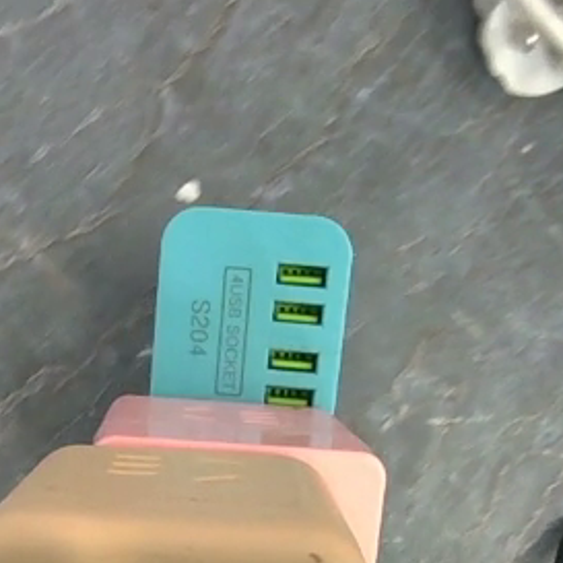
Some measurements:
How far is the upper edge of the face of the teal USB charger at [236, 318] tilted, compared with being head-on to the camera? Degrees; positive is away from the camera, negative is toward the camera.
-2

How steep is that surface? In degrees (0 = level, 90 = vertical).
11°

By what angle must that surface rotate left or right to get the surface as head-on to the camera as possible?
Turn it 5° left

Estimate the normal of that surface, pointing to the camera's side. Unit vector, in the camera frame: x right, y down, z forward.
x=0.14, y=0.00, z=-0.99

